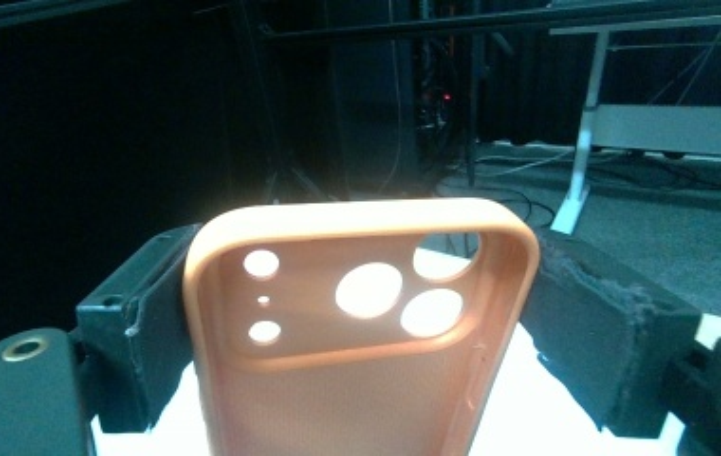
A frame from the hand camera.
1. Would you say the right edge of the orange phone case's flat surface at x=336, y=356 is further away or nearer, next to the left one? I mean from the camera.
further away
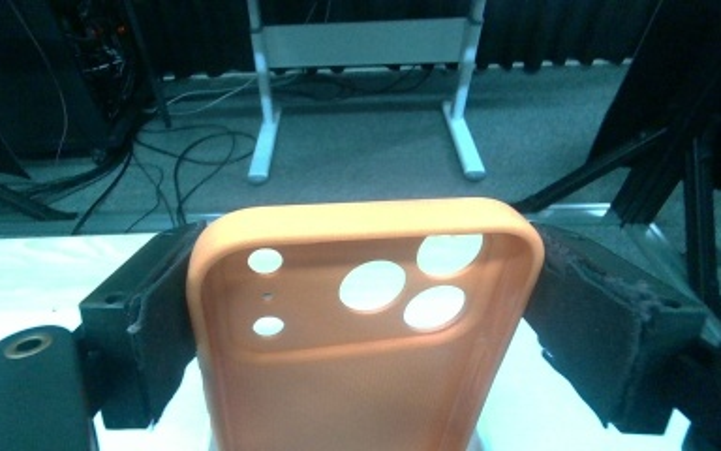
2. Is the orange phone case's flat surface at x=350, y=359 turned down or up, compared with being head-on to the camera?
down
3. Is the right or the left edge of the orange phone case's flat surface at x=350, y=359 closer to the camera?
left
